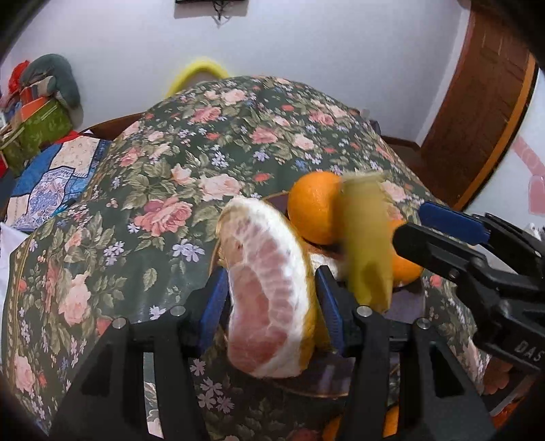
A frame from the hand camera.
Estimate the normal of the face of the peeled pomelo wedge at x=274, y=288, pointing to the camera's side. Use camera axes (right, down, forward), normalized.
[-0.39, -0.31, -0.87]
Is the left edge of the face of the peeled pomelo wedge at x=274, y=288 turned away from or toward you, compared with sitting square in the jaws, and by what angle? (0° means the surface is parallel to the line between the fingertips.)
23 degrees away from me
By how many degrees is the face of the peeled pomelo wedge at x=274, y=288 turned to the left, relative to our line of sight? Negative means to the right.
22
